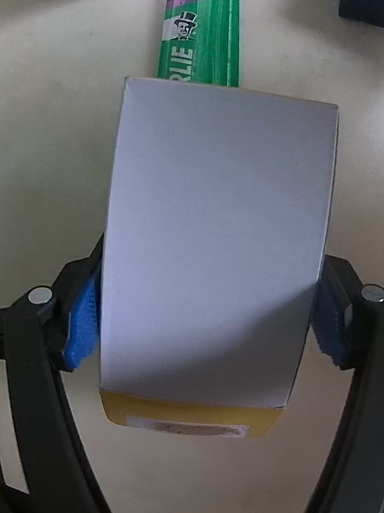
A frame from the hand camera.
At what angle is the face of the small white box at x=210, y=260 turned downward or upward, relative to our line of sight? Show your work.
Normal (right, down, forward): [-0.05, 0.21, -0.98]
Result: 13 degrees downward
